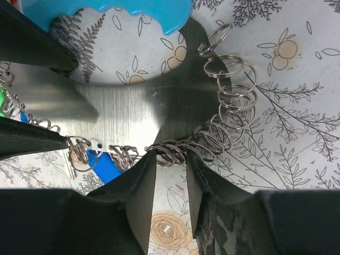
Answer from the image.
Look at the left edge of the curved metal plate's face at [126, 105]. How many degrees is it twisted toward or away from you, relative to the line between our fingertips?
away by 13 degrees
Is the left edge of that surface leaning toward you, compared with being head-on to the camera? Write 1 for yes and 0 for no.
0
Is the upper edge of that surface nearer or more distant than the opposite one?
nearer
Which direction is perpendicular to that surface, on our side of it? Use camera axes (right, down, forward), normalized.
x=-0.24, y=0.29, z=-0.93
